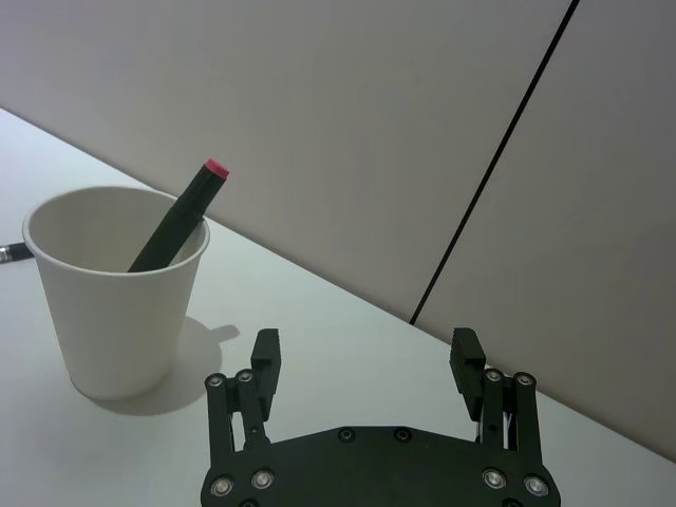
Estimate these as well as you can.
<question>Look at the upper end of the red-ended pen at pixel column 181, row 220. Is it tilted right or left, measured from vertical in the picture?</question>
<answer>right</answer>
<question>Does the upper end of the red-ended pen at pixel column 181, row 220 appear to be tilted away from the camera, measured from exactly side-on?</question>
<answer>no</answer>
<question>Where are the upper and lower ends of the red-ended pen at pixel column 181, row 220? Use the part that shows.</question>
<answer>column 219, row 163 and column 141, row 279</answer>
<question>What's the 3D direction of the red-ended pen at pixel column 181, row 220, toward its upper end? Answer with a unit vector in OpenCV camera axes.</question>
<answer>x=0.59, y=-0.80, z=-0.10</answer>
